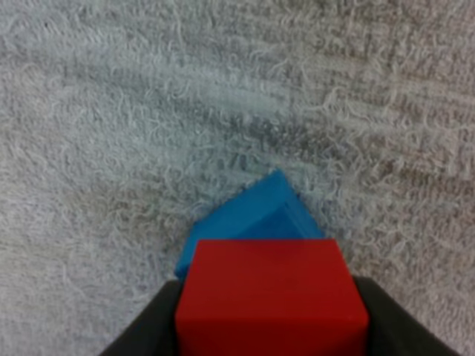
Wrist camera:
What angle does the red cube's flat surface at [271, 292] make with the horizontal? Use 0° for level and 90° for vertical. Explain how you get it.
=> Normal (right, down, forward): [-0.01, -0.95, -0.30]
Up: [-0.03, 0.28, -0.96]
Result: 89 deg
